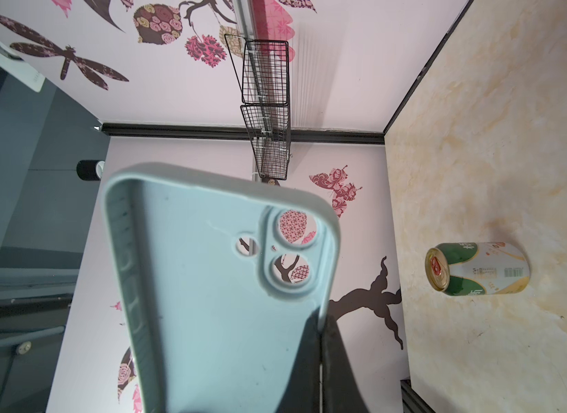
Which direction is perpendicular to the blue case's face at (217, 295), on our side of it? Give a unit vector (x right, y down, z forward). x=-0.21, y=0.43, z=-0.88
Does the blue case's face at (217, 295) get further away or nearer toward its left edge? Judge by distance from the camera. further away
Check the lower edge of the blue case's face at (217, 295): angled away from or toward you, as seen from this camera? away from me
